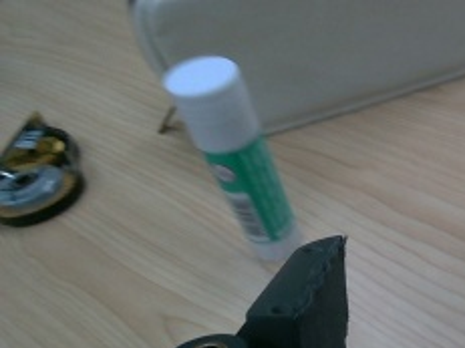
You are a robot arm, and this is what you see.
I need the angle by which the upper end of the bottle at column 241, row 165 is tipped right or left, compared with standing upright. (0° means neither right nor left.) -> right by 1 deg
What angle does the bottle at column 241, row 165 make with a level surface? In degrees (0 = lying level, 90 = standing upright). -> 87 deg
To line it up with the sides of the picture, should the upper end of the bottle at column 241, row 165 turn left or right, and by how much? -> turn it right by 24 deg
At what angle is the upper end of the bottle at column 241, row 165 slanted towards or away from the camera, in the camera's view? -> towards by 36 deg
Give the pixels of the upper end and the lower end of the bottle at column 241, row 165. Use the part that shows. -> column 194, row 58 and column 283, row 258
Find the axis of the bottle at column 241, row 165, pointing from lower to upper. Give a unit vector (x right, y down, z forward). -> (-0.32, -0.75, -0.58)
